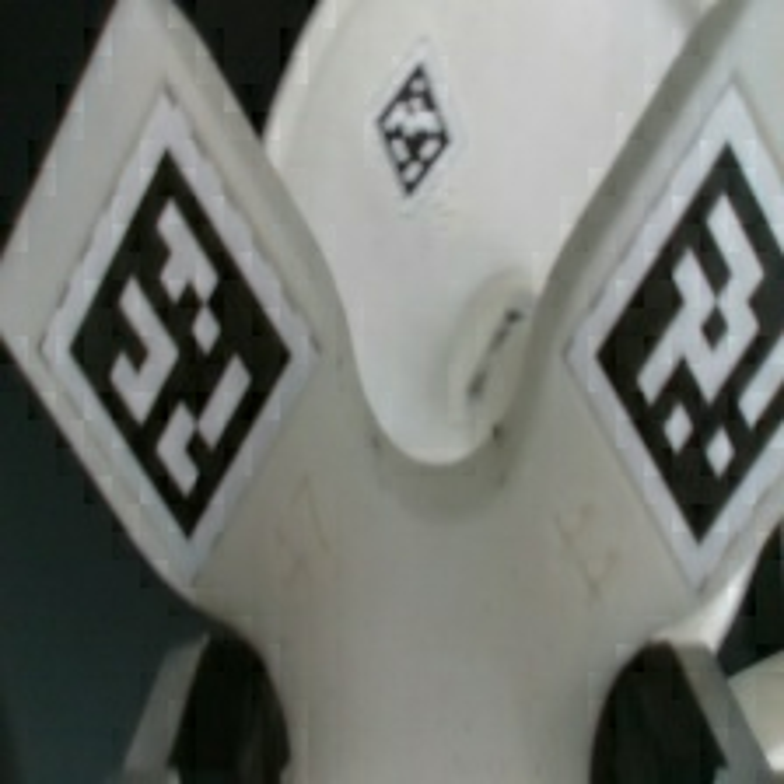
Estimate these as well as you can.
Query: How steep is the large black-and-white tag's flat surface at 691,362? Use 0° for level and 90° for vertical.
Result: 6°
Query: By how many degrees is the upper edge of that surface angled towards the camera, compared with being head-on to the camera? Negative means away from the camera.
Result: 18
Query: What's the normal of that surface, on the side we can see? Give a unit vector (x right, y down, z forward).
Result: [-0.06, 0.31, -0.95]
